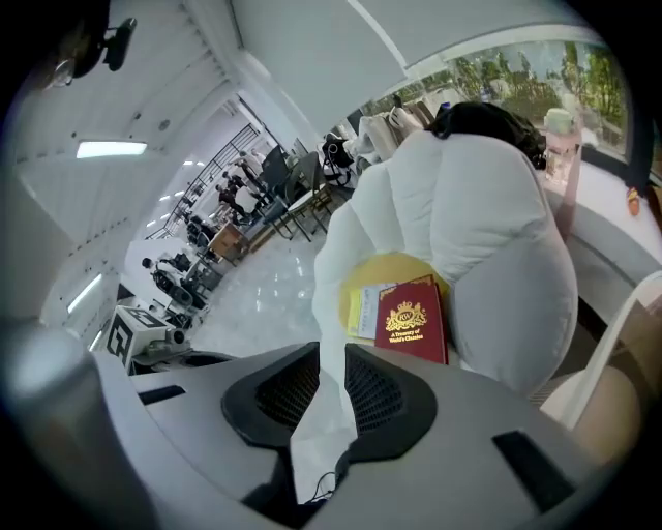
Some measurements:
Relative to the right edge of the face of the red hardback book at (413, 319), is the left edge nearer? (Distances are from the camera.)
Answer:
No.
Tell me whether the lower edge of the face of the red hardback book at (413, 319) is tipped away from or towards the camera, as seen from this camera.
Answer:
Towards.
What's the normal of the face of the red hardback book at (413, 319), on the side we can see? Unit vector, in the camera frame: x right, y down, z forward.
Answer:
x=-0.73, y=-0.54, z=-0.41
